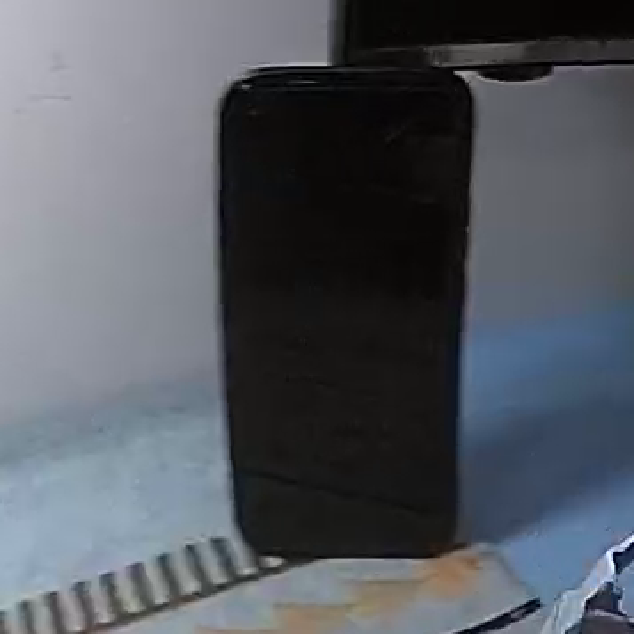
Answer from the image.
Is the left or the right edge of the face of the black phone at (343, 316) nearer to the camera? Right
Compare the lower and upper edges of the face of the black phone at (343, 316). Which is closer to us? Upper
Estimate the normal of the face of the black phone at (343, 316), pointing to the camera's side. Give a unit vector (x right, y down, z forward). [-0.15, 0.33, -0.93]
